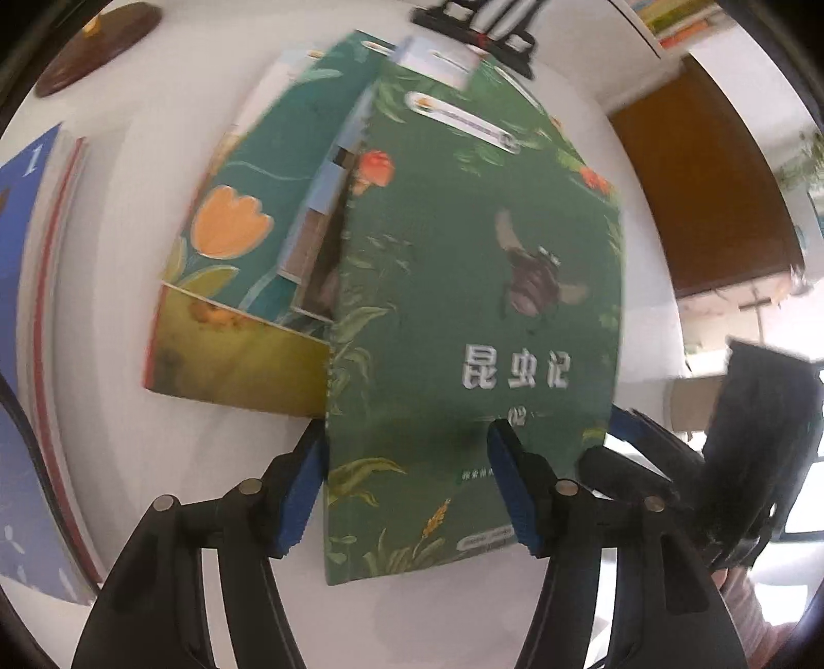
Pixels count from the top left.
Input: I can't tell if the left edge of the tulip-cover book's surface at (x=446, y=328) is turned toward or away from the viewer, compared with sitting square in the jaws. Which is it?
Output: Toward
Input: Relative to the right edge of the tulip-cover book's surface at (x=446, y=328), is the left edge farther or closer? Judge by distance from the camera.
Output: Closer
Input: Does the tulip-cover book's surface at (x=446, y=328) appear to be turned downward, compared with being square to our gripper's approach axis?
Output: No
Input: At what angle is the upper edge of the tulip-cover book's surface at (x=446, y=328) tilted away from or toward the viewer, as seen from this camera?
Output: Toward by 2°
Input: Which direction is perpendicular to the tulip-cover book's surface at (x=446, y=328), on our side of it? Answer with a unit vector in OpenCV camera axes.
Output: [0.40, 0.04, -0.92]
